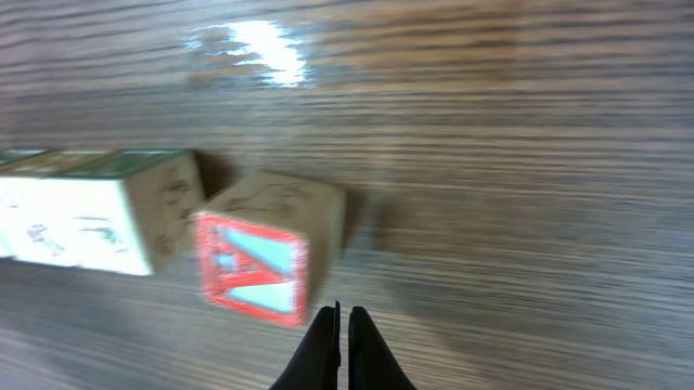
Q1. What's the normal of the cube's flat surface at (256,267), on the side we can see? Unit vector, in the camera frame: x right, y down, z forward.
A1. x=-0.26, y=0.34, z=-0.90

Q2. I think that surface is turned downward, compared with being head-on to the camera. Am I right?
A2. Yep

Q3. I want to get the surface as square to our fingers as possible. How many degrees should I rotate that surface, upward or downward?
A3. Turn it down by 4 degrees

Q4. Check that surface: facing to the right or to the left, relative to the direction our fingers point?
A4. Left

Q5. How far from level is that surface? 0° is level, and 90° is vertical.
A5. 4 degrees

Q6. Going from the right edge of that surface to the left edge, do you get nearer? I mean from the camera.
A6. Nope

